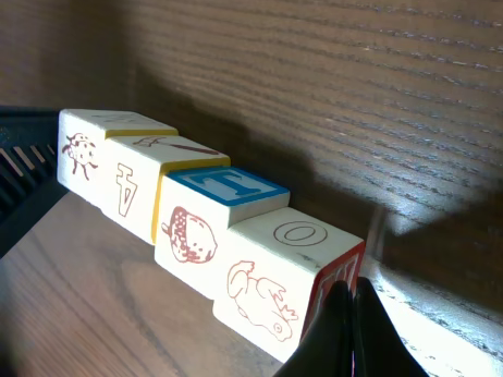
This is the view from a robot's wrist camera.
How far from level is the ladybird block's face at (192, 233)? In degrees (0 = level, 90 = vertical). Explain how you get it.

Normal (right, down, forward): [-0.66, 0.06, -0.75]
Up: [-0.68, 0.13, -0.72]
Result: 5°

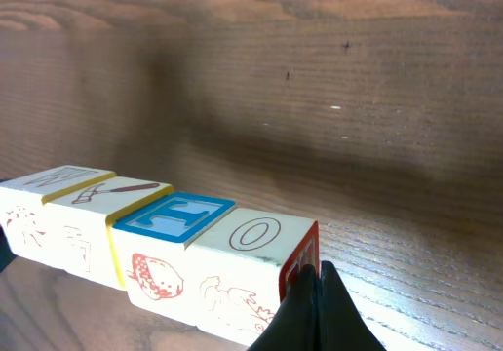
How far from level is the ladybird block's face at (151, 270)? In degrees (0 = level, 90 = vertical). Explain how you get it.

Normal (right, down, forward): [-0.50, 0.24, -0.83]
Up: [-0.56, -0.13, -0.82]
Result: 22°

